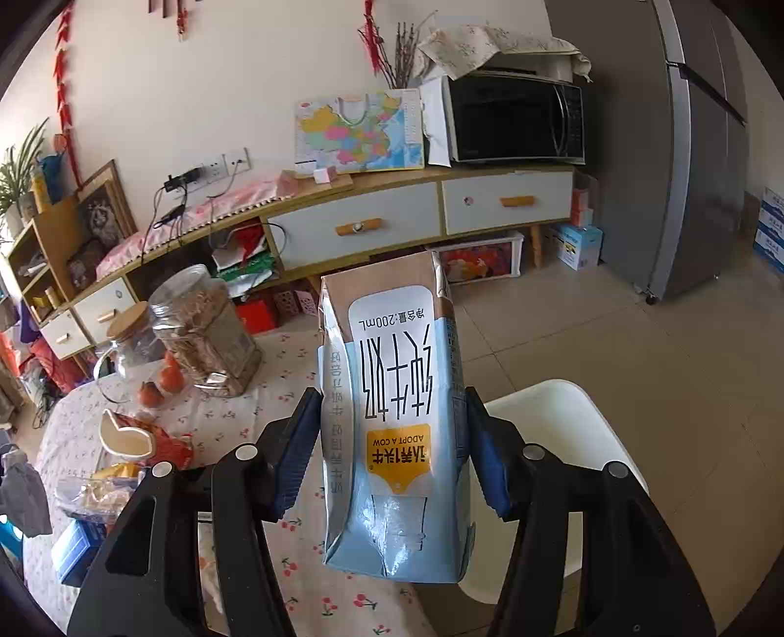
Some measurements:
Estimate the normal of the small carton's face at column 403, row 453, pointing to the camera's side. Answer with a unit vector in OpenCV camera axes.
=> x=-0.39, y=-0.39, z=-0.83
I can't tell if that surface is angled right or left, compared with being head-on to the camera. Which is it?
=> left
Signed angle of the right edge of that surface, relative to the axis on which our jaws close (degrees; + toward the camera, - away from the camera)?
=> 23
